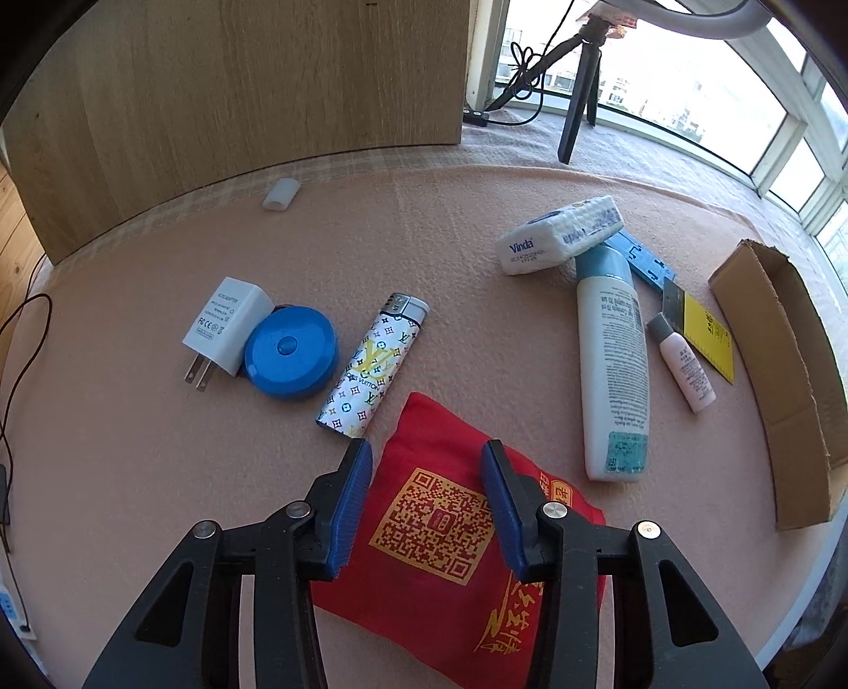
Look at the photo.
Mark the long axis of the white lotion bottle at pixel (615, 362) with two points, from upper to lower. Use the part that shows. (598, 245) and (615, 481)
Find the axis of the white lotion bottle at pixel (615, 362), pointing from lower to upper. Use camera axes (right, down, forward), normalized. x=0.16, y=-0.90, z=0.41
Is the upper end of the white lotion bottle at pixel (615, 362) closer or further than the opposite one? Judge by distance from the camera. Further
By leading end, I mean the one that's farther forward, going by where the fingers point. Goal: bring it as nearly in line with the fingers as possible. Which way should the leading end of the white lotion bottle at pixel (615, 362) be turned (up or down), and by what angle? Turn it 53° down
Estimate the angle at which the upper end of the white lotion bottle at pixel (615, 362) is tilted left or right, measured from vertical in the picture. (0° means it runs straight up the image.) 4° left
